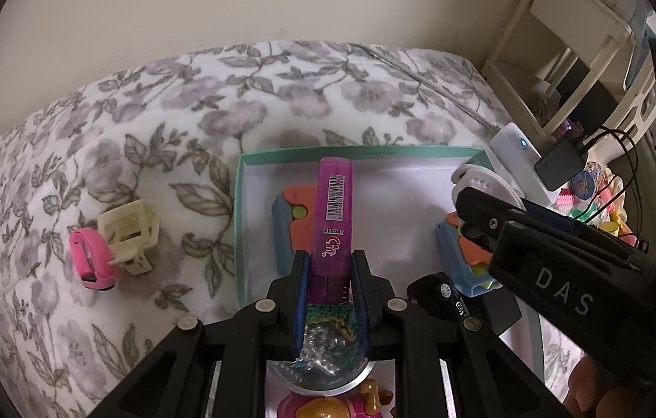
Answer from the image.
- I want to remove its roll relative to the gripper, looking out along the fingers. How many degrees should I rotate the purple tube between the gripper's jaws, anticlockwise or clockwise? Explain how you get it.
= Ends: upper (335,157); lower (328,305)
Axis, lower to upper (right, down, forward): [0.05, -0.94, 0.33]
Fingers: [-0.01, -0.32, 0.95]
Result: turn it anticlockwise by 3°
